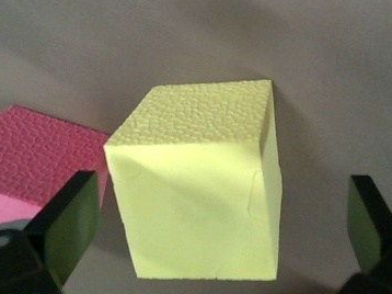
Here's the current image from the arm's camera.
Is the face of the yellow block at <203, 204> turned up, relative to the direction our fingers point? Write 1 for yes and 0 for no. 0
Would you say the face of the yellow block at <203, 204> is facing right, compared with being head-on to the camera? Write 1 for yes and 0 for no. 0
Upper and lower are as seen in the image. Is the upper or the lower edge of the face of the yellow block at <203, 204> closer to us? The upper edge.
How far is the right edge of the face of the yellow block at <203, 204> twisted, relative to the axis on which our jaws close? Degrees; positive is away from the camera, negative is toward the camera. -6
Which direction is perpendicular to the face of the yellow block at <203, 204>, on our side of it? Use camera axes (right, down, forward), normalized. x=-0.21, y=0.49, z=-0.84
